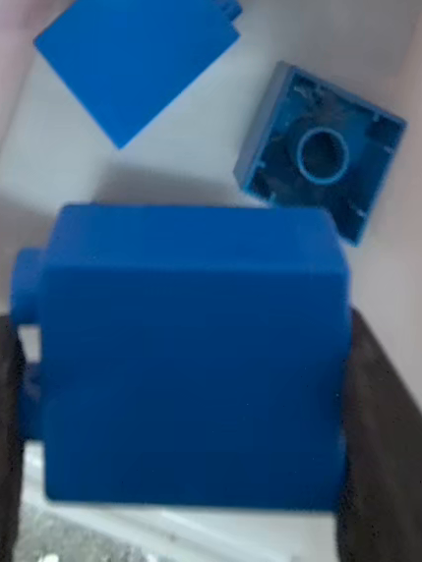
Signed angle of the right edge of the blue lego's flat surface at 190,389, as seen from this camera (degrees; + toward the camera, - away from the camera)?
-1

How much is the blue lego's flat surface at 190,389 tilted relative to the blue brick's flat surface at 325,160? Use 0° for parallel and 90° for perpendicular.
10 deg

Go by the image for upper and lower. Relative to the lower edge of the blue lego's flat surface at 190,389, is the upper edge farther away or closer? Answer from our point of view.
closer

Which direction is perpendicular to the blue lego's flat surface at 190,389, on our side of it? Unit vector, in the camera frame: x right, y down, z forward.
[0.05, 0.43, -0.90]

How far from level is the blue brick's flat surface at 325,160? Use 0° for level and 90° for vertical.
6 deg

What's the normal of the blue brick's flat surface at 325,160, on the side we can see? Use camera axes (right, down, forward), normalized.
[-0.03, 0.27, -0.96]

